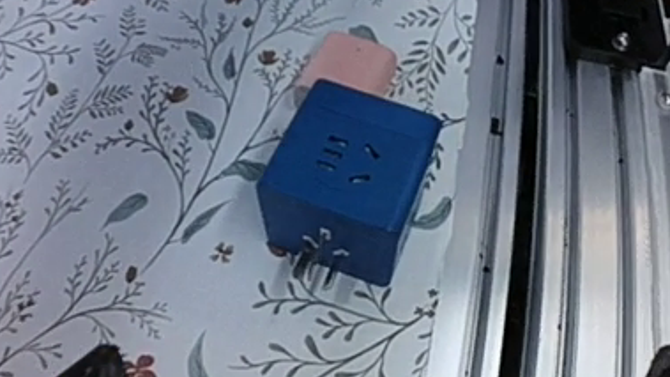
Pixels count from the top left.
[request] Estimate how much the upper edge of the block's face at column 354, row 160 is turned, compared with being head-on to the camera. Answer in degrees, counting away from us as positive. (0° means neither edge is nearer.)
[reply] 31
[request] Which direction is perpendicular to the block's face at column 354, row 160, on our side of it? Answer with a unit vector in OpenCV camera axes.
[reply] x=-0.02, y=-0.48, z=-0.88
